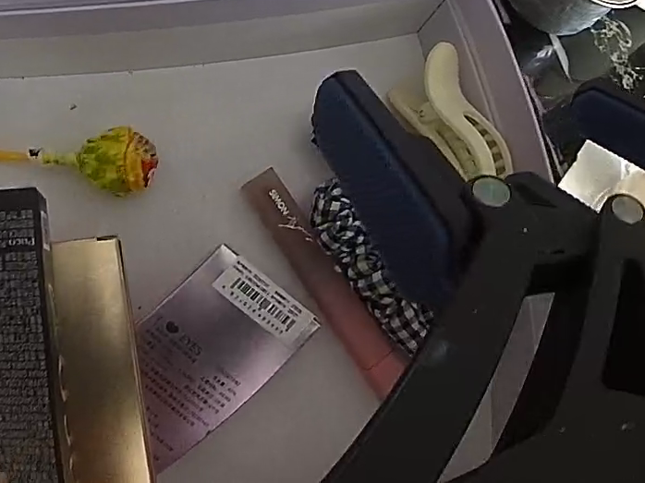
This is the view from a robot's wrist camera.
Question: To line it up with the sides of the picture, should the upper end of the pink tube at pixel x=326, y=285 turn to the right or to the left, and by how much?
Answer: Turn it right by 34 degrees.

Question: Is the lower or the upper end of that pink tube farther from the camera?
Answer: Lower.

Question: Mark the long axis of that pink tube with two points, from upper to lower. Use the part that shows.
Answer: x=253, y=177 and x=396, y=389

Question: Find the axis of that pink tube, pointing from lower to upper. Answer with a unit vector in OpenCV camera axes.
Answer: [-0.56, -0.82, -0.08]

